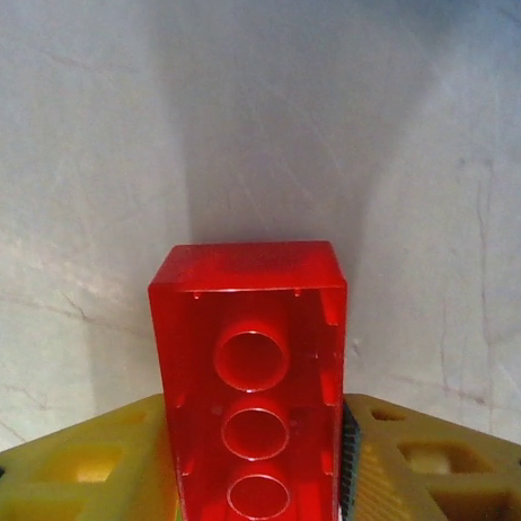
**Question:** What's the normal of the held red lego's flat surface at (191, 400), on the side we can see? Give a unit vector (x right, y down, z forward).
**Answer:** x=0.01, y=0.33, z=-0.94

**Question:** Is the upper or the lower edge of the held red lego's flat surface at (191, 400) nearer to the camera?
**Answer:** Upper.

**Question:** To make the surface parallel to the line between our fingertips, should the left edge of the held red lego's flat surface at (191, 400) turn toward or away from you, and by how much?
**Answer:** 0 degrees.

